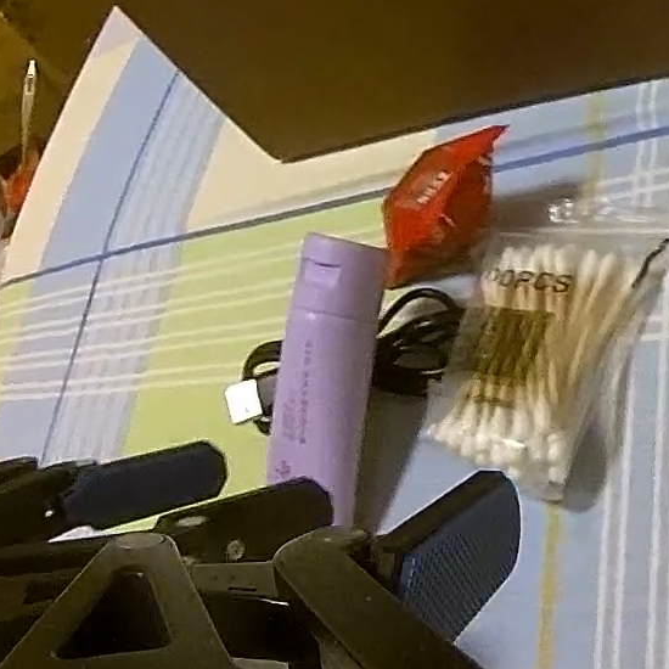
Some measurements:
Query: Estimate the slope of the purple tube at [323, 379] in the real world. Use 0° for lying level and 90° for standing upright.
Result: 20 degrees
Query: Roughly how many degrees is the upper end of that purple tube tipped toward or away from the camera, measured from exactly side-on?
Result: 8 degrees toward the camera
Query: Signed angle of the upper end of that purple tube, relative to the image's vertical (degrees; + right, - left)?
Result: 8
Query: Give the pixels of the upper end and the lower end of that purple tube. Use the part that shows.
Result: [346, 239] and [307, 519]
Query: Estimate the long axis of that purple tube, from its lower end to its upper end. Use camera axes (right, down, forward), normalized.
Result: (0.17, -0.98, -0.08)
